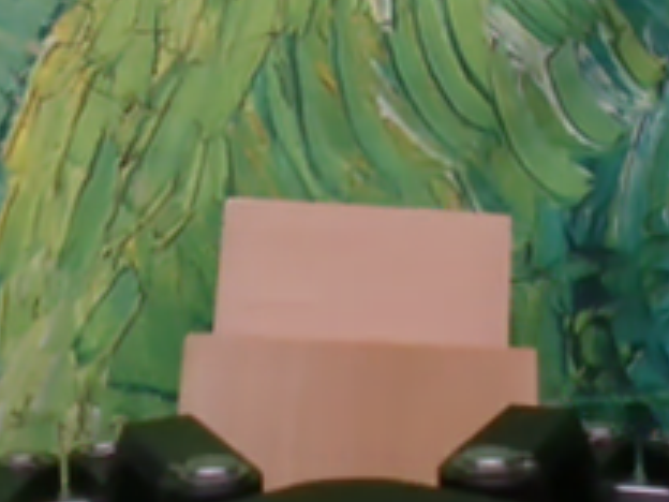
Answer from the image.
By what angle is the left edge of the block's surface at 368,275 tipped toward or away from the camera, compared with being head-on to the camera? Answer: 4° toward
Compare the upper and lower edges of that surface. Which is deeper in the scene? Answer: Upper
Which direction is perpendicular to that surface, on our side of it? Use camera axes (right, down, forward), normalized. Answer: x=0.05, y=-0.20, z=-0.98
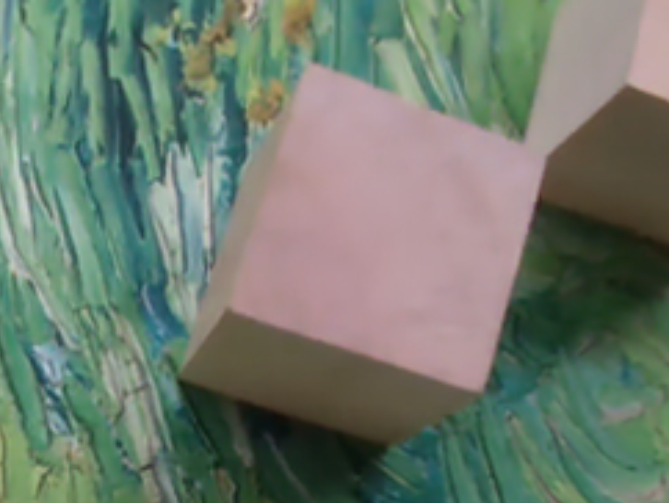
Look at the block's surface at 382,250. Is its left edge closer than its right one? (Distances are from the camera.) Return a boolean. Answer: True
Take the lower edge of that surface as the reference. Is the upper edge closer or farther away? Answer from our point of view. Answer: Farther away
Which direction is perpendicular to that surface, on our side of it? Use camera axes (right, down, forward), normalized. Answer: x=0.29, y=-0.33, z=-0.90
